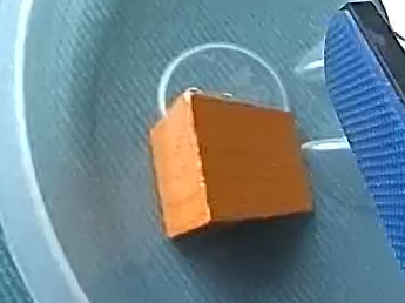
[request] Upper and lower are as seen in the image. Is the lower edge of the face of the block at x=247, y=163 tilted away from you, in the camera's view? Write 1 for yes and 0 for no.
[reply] 0
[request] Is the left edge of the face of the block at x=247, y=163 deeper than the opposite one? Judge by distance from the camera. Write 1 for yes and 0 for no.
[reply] 0
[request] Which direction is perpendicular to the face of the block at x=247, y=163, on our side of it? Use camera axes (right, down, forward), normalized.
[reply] [0.84, -0.25, -0.49]
